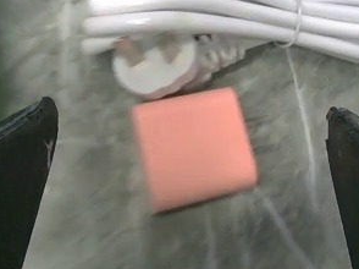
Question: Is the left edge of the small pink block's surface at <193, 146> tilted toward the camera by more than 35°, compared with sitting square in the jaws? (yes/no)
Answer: no

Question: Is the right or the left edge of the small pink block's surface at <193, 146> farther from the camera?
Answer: the right edge

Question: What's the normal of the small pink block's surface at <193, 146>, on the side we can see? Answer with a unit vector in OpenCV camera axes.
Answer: x=0.16, y=-0.13, z=-0.98

